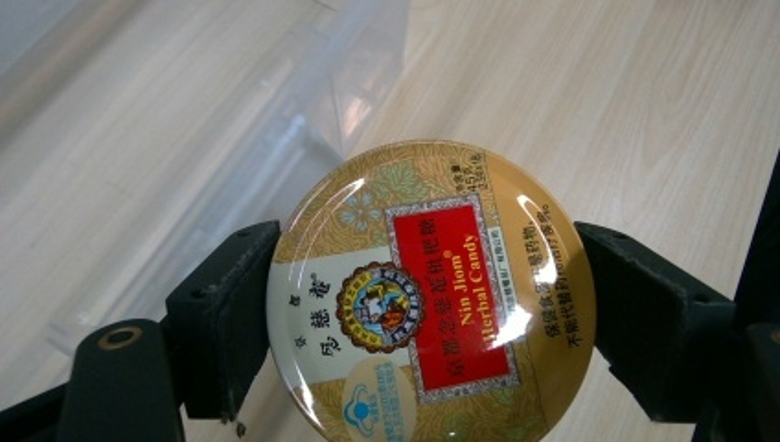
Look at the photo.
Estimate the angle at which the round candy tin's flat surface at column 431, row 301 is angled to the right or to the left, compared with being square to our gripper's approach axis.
2° right

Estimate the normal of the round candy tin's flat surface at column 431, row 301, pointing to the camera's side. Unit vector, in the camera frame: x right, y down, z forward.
(0.04, -0.11, -0.99)

